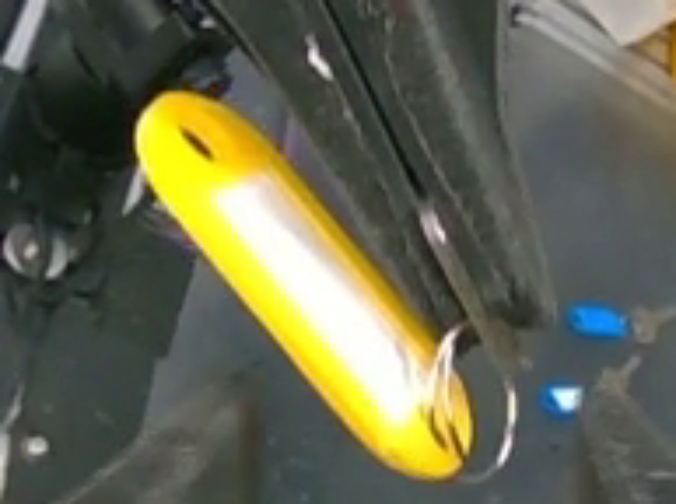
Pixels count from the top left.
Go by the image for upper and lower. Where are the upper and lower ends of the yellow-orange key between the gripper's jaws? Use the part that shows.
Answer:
x=155, y=100 and x=460, y=471
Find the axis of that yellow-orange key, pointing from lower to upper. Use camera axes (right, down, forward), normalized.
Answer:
x=-0.63, y=-0.76, z=0.13
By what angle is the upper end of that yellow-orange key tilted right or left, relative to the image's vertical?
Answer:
Left by 39 degrees
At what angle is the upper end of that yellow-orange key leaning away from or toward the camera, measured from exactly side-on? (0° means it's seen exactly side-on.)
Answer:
Away by 7 degrees
